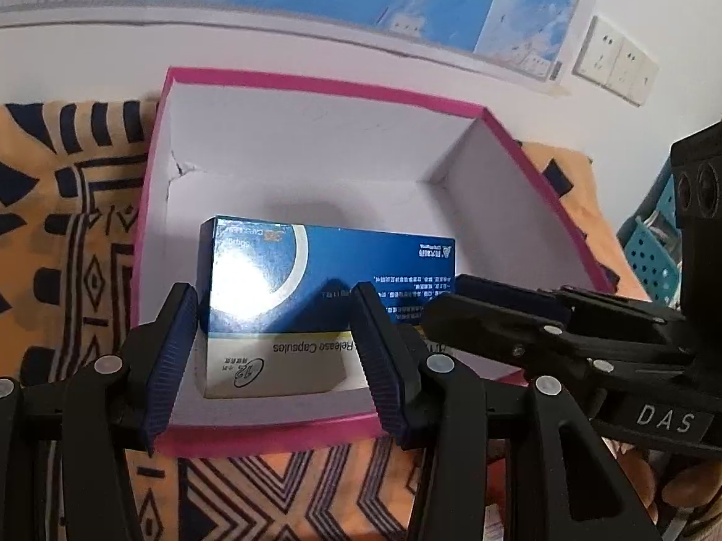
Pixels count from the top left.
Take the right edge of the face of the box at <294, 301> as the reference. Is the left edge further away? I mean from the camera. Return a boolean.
False
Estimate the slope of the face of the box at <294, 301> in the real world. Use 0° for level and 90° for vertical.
32°.
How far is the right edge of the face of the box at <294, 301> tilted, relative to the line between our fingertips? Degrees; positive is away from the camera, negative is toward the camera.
18
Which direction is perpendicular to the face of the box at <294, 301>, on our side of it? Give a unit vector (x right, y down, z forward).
[0.53, -0.10, -0.84]
